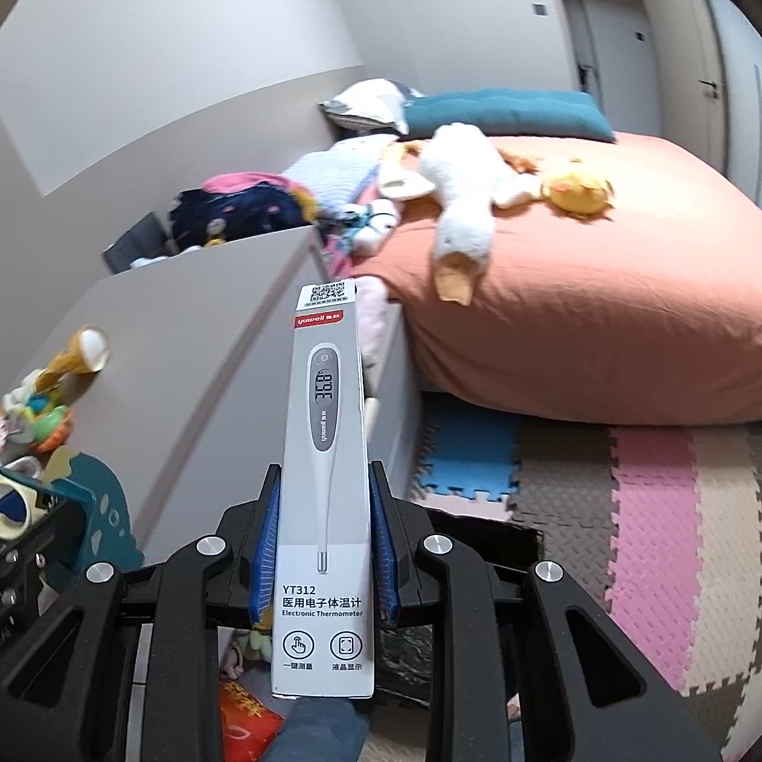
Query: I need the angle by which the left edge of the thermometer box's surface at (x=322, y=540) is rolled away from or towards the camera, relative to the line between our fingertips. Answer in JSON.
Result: {"direction": "away", "degrees": 9}
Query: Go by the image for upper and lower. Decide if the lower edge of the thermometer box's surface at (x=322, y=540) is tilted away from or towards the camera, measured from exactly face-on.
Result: towards
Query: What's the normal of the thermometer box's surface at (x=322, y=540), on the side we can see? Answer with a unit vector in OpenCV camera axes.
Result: x=-0.05, y=-0.62, z=-0.78
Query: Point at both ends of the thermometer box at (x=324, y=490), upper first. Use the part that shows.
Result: (x=326, y=279) and (x=322, y=698)
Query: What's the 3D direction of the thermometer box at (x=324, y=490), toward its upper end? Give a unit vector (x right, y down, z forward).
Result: x=-0.09, y=-0.78, z=0.62
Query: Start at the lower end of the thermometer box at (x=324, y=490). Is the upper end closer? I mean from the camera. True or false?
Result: false
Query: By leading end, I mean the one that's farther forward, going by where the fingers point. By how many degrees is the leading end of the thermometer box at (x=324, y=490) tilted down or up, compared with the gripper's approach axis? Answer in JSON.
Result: {"direction": "up", "degrees": 36}
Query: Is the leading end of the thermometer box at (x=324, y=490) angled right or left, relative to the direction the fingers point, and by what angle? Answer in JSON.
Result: {"direction": "right", "degrees": 1}
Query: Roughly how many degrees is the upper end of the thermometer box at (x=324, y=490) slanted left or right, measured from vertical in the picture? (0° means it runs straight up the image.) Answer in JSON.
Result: {"direction": "right", "degrees": 1}
